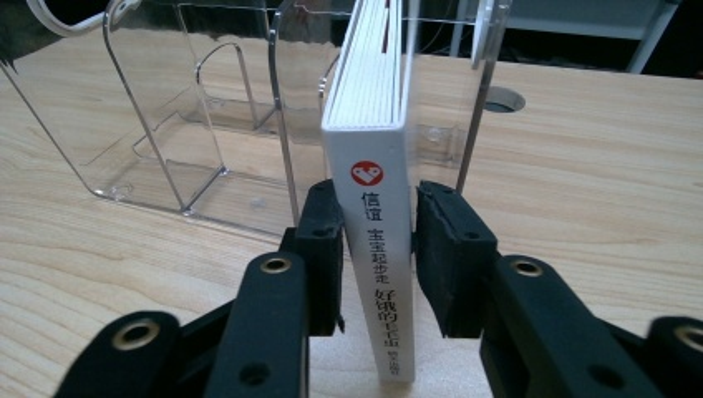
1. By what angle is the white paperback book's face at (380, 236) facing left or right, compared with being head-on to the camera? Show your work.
Normal (right, down, forward): x=-0.09, y=0.59, z=-0.80
Result: left by 2°
